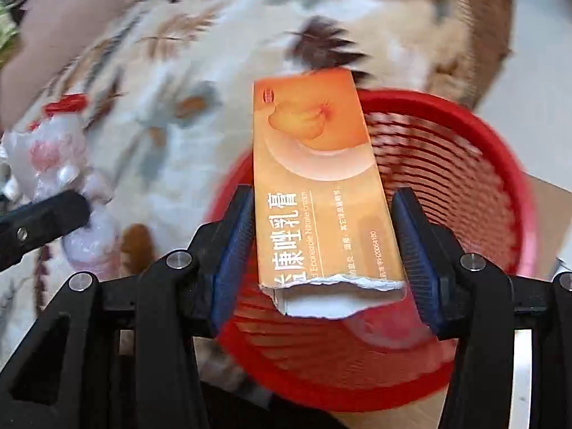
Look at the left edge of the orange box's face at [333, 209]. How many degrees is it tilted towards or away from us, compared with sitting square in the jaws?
towards by 2°

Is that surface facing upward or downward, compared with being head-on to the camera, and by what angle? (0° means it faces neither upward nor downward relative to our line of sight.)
up by 24°

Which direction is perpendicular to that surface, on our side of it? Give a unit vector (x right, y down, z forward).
[-0.06, -0.39, -0.92]

